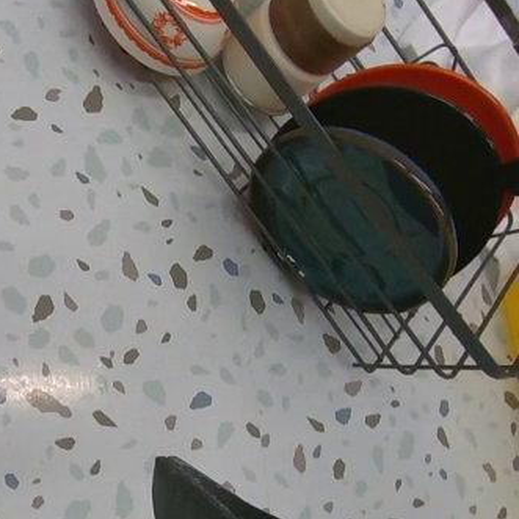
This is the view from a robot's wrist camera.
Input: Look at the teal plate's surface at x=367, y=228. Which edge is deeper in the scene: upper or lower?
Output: the lower edge
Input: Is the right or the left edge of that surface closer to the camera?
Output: the right edge
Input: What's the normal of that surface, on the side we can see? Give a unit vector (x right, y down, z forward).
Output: [-0.59, 0.58, -0.56]
